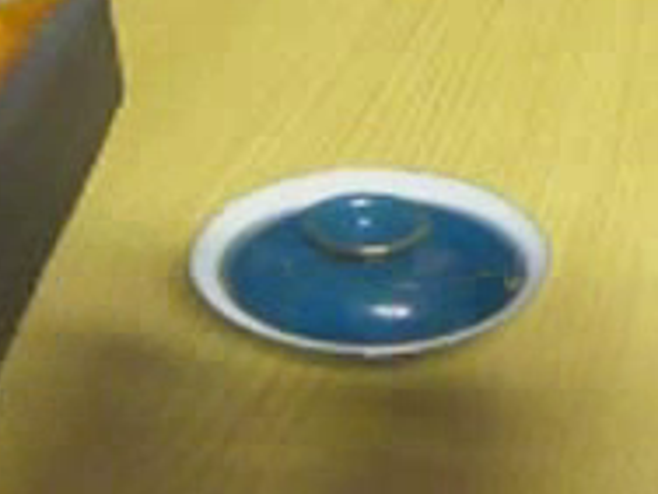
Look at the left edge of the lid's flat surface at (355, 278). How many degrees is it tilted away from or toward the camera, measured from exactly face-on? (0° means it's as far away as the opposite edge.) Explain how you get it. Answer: Normal (right, down, forward): (-0.10, -0.51, -0.85)
Result: Away from the camera by 5 deg
